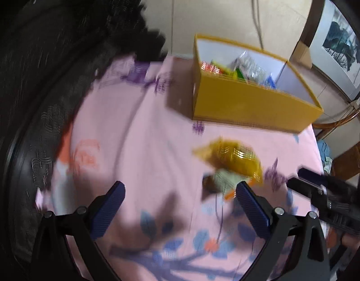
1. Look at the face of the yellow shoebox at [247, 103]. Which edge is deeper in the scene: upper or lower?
Lower
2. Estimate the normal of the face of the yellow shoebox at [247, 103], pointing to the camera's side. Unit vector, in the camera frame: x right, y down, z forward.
x=-0.07, y=0.88, z=-0.47
